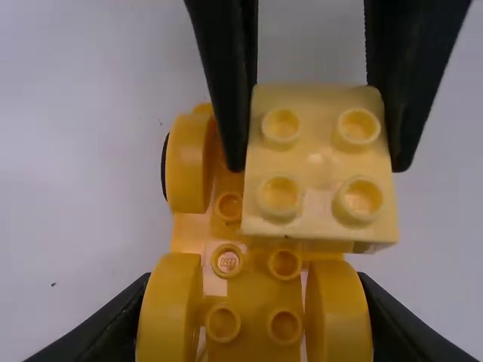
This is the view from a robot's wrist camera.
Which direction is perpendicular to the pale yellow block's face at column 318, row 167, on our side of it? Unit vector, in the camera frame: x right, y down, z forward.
[-0.05, -0.31, -0.95]

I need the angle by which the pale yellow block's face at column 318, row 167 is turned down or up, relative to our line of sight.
up by 21°

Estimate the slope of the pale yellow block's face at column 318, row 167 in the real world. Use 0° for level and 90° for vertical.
4°

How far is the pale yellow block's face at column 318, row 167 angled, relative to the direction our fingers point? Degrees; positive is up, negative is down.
43

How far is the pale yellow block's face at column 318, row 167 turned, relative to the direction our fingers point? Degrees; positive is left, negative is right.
2

